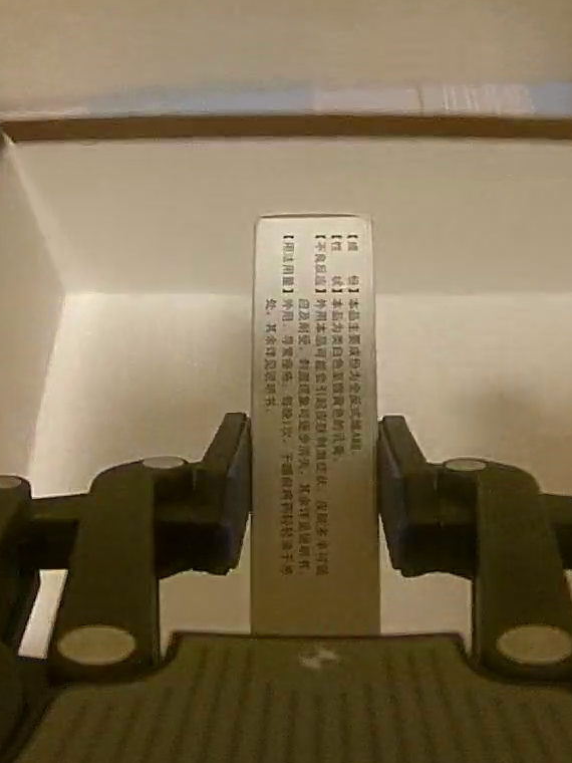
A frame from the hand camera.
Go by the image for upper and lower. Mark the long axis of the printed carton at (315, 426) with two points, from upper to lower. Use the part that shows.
(317, 215) and (313, 635)
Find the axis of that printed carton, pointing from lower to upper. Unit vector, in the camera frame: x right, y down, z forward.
(0.02, -0.99, 0.15)
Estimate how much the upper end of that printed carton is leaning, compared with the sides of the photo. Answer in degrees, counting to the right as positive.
1
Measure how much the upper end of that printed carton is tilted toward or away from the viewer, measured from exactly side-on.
6° away
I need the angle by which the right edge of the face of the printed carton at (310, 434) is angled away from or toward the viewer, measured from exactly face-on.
4° away
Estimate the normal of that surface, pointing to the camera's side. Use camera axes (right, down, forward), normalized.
(0.03, -0.15, -0.99)
